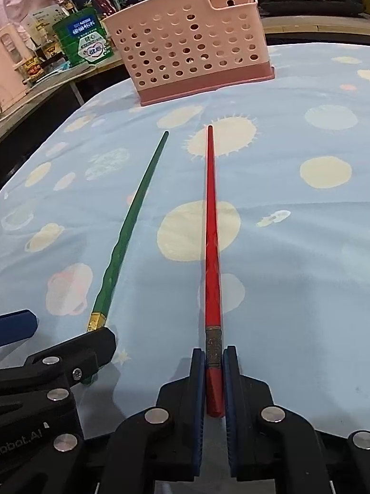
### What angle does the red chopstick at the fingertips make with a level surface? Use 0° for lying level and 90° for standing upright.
1°.

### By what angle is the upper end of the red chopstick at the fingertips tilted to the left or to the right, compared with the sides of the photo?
To the left by 1°.

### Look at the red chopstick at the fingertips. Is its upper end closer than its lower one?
No.

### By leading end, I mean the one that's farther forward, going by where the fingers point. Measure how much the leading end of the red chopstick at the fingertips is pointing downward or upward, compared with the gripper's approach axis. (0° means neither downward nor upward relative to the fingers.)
Upward by 41°.

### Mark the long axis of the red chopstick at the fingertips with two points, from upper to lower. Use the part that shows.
(209, 125) and (215, 417)

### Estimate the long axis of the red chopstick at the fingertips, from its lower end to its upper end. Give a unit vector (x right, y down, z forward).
(0.04, -0.75, 0.66)

